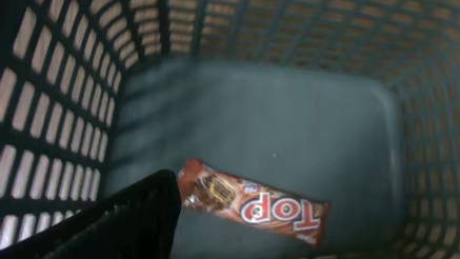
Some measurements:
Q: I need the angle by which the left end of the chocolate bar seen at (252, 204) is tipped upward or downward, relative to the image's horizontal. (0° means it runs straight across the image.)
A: Up by 17 degrees
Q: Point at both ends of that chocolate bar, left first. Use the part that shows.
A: (176, 180) and (324, 226)
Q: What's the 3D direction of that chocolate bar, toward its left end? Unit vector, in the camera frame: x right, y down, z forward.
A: [-0.93, -0.37, -0.02]
